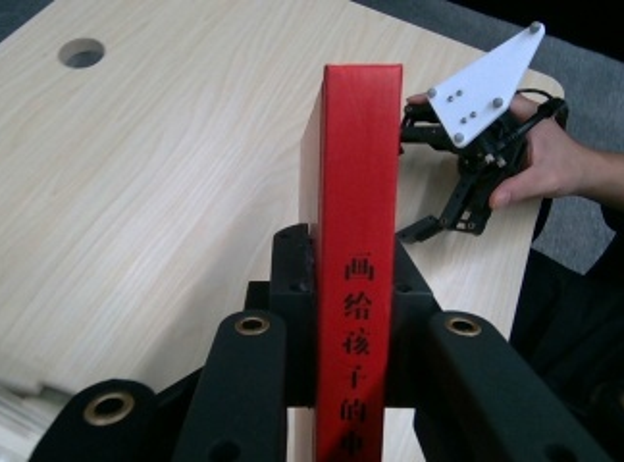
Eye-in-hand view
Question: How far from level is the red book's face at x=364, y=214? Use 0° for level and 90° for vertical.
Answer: 39°.

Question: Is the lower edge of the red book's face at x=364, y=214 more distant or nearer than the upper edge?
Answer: More distant.

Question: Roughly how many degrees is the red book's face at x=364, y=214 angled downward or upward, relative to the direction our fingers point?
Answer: Upward by 7°.

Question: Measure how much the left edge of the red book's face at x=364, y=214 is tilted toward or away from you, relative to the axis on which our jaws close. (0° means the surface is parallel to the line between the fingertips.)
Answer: Away from me by 1°.

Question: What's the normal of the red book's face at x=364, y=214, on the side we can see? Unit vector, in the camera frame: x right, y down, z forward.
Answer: (0.02, 0.19, -0.98)

